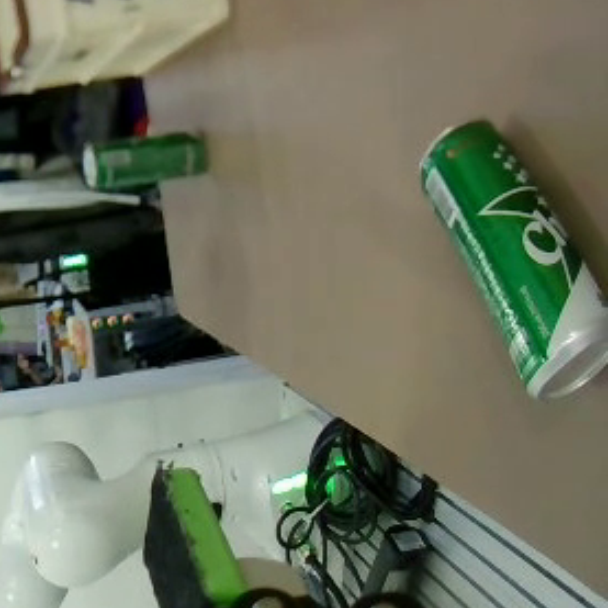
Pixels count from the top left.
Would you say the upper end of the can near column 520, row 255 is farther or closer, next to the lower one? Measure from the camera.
farther
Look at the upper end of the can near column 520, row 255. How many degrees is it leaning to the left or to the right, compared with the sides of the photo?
28° left
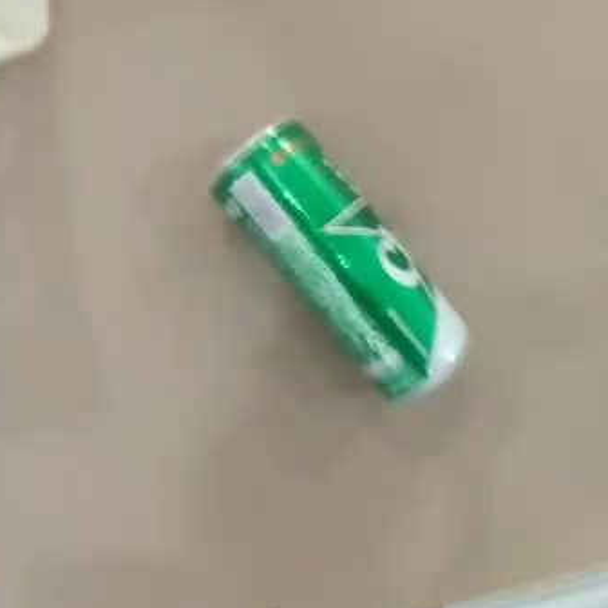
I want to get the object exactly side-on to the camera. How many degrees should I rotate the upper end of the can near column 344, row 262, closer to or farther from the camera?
turn it 3° farther from the camera
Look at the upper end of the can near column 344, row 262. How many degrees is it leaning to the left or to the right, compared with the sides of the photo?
40° left
